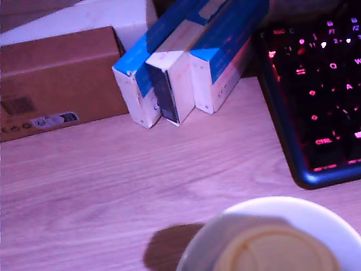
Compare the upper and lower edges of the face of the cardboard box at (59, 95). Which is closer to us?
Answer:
upper
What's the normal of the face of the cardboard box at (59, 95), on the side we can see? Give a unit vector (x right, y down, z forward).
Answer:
(0.20, 0.72, -0.66)
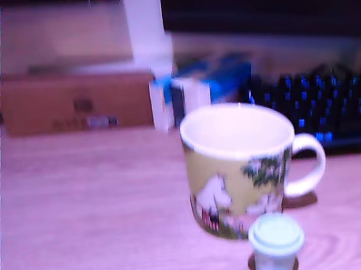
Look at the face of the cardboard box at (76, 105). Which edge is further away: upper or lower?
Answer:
lower
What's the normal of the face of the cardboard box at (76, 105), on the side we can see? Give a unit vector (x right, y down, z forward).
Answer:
(0.13, 0.41, -0.90)
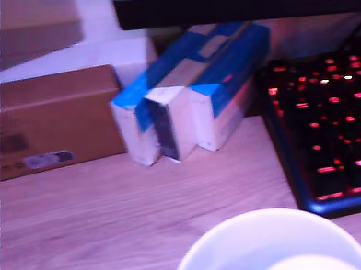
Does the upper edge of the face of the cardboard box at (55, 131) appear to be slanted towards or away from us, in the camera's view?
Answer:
towards
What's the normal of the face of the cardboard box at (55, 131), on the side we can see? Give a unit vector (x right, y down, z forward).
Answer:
(0.19, 0.61, -0.77)
